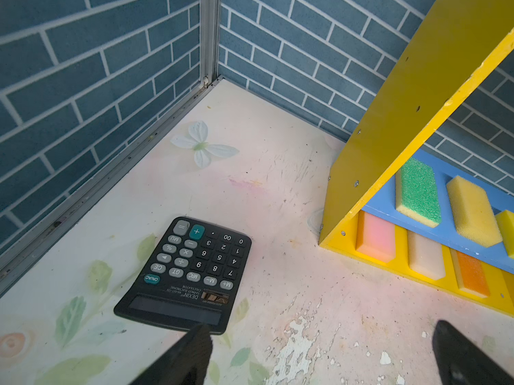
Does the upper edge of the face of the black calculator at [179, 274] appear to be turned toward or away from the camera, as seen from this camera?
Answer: Away
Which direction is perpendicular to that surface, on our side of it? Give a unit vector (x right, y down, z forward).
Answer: (0.22, -0.65, -0.73)
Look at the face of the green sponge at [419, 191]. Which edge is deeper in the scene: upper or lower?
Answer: Upper
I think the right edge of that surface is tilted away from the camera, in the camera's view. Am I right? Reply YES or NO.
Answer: YES
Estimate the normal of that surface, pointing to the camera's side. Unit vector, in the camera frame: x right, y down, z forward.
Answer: (0.13, -0.55, -0.83)
